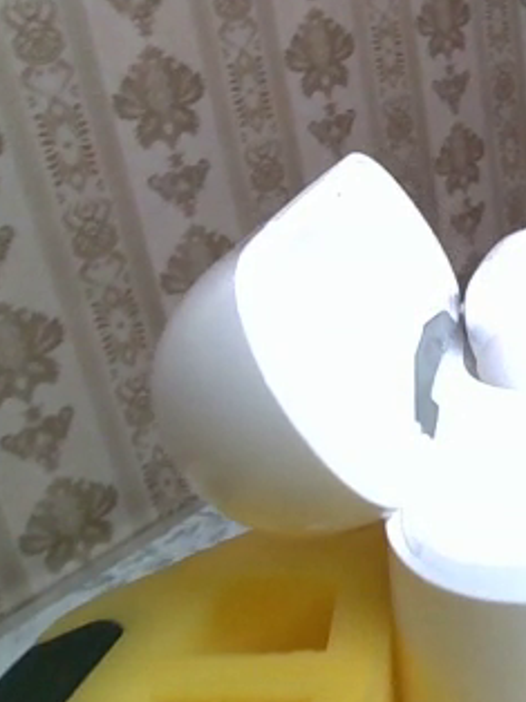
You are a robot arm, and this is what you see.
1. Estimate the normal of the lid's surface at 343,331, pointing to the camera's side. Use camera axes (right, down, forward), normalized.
x=0.76, y=-0.47, z=-0.44
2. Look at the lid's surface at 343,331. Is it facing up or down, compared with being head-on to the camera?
Up.
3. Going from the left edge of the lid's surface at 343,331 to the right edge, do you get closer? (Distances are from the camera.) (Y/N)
N
